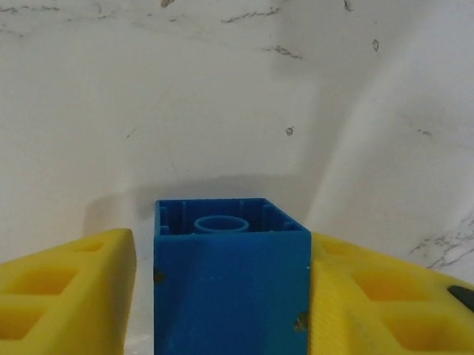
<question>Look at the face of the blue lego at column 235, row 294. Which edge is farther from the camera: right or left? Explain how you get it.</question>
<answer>Normal (right, down, forward): [0.24, 0.12, -0.96]
Result: right</answer>
